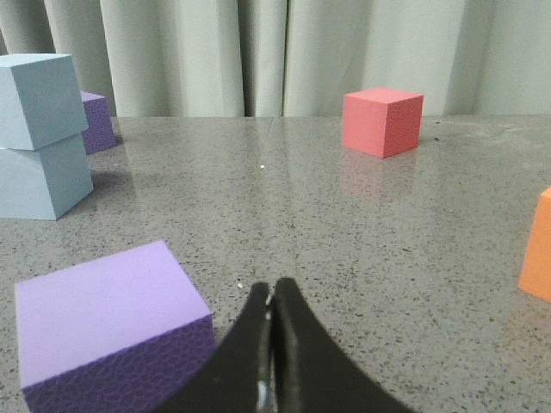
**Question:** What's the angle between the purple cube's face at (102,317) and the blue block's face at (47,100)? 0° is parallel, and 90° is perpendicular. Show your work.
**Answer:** Normal (right, down, forward): (-0.02, -0.89, -0.45)
Other normal: (0.97, 0.10, -0.21)
Result: 89 degrees.

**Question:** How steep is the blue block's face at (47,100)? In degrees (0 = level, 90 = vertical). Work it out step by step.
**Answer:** Normal (right, down, forward): (0.97, 0.10, -0.21)
Up: (-0.02, -0.89, -0.45)
Result: 89 degrees.

